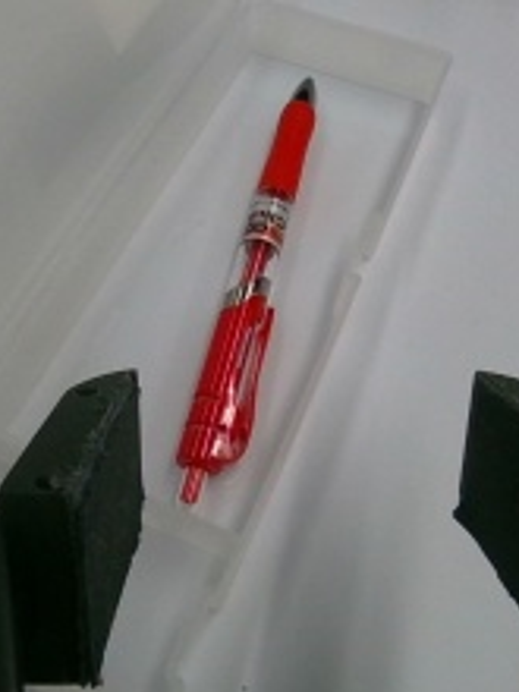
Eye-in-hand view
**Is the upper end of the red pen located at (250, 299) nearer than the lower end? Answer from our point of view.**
no

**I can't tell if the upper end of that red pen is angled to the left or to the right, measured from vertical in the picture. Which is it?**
right

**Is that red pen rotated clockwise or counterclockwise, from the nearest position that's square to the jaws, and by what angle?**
16° CW

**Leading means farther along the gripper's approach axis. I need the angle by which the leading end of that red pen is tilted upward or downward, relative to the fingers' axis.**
46° up

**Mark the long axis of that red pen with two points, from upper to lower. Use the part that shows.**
(303, 78) and (200, 505)

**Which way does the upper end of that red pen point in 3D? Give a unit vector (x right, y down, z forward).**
[0.19, -0.86, 0.48]

